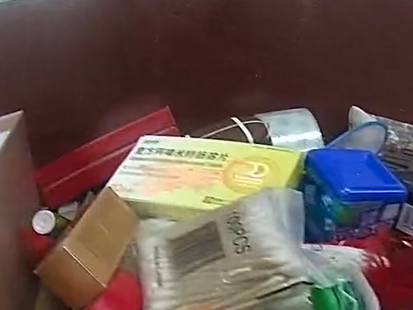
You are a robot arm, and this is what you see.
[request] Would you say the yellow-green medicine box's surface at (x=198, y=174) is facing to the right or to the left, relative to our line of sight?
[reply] Left.
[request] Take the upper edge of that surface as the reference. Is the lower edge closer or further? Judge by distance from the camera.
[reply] Closer.
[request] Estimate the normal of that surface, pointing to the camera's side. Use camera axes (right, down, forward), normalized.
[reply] x=-0.18, y=-0.77, z=-0.61
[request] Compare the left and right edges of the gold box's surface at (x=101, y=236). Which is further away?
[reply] Right.
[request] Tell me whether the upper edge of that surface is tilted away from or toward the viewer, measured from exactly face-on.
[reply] Away.
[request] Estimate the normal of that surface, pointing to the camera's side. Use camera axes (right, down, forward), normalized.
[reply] x=0.77, y=-0.59, z=-0.26
